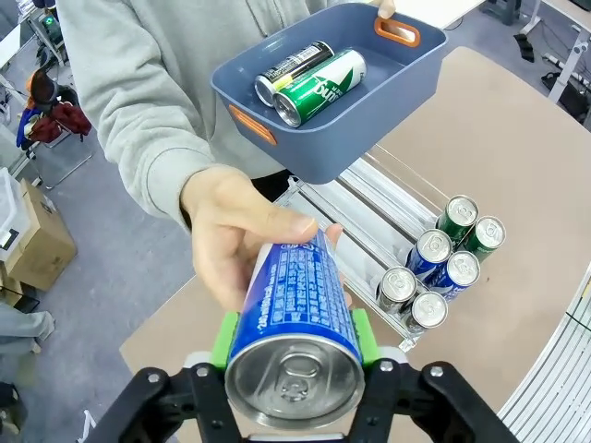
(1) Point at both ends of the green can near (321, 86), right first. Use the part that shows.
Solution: (363, 57) and (279, 115)
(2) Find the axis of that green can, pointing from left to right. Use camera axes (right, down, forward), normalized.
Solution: (0.72, -0.65, 0.22)
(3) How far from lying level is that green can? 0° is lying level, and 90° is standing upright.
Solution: 3°
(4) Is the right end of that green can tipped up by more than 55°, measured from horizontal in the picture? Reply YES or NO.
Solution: NO
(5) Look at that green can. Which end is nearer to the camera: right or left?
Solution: left
